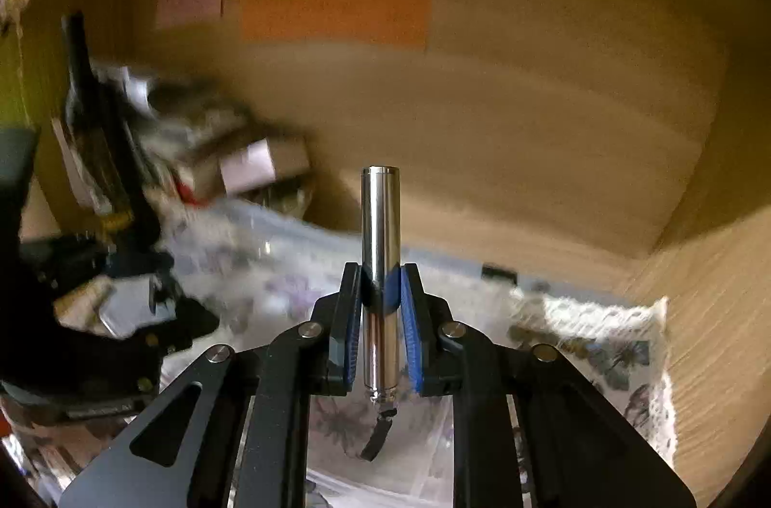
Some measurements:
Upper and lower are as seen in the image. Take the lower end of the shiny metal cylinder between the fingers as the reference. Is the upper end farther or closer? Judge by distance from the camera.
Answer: closer
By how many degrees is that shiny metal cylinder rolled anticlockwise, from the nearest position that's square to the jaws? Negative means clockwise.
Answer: 0
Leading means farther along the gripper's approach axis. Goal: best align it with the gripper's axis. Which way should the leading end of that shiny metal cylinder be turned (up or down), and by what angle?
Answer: turn it down by 73 deg
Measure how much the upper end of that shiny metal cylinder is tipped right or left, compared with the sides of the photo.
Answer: 0 deg
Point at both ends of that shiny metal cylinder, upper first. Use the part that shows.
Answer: (381, 166) and (381, 404)
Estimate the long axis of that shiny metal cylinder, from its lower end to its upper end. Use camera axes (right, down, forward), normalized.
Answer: (0.00, -0.99, -0.13)
